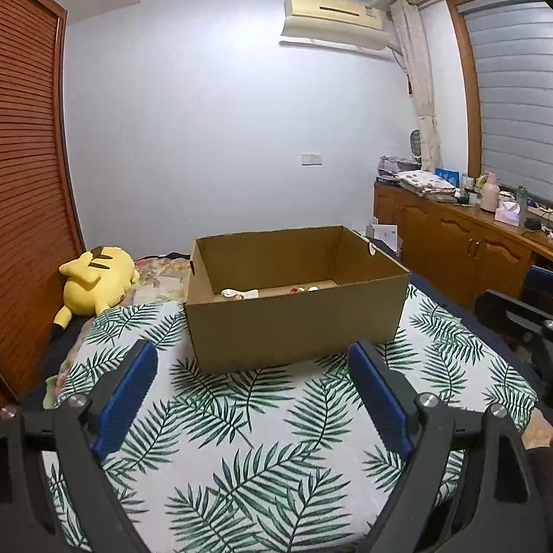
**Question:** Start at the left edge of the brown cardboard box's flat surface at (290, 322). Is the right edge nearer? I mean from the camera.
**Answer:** no

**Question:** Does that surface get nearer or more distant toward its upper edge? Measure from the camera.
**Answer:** nearer

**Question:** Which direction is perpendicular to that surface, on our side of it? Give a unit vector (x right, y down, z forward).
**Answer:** [0.22, 0.48, -0.85]

